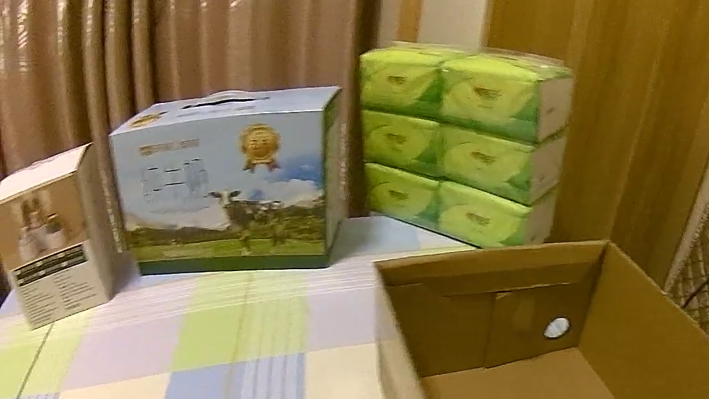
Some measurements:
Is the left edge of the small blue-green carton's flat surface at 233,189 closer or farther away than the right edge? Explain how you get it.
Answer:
Normal (right, down, forward): (-0.10, 0.38, -0.92)
Result: Farther away.
